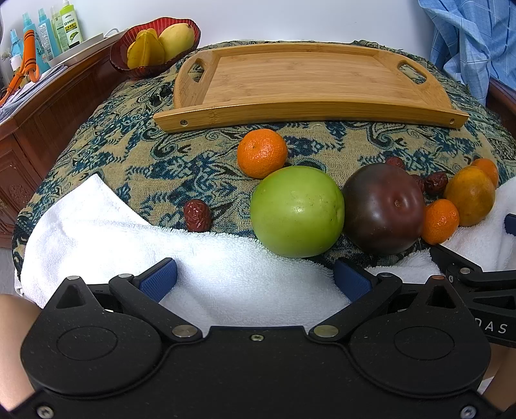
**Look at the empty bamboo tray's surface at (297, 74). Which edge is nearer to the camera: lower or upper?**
lower

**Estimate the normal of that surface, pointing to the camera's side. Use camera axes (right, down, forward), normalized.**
(-0.08, -0.61, -0.79)

